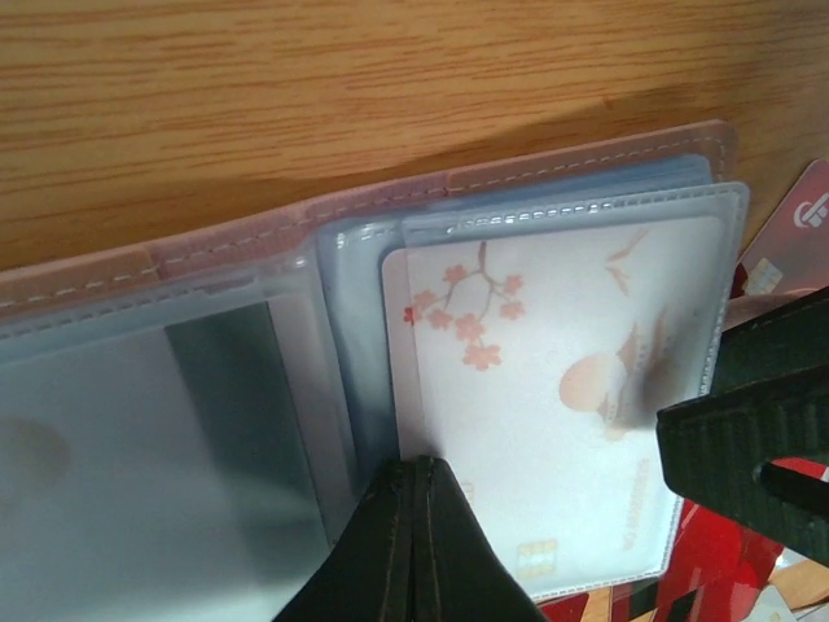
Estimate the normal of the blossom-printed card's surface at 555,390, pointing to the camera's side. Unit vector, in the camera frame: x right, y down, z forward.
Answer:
(0.13, 0.45, -0.88)
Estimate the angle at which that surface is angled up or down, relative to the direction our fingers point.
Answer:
Down by 1°.
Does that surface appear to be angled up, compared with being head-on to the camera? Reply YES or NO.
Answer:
NO
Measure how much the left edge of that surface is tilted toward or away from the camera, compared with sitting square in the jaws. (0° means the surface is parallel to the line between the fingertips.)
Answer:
Toward by 8°.
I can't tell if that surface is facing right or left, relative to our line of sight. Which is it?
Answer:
Right.
